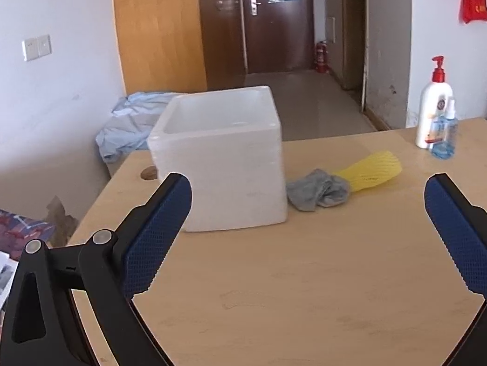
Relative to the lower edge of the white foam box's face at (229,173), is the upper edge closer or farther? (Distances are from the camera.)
closer
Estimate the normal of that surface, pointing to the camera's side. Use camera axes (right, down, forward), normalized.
[0.00, 0.58, -0.81]
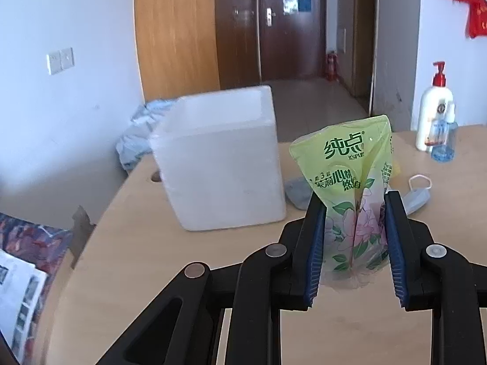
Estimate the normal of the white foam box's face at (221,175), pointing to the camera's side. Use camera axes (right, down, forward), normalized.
[-0.04, 0.57, -0.82]
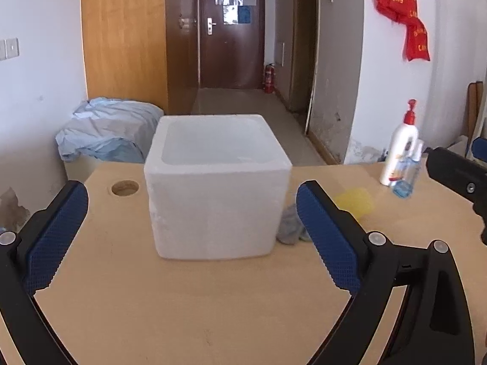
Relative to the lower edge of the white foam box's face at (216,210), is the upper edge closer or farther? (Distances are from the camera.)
closer
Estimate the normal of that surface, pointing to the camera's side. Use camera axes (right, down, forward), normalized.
[0.14, 0.57, -0.81]
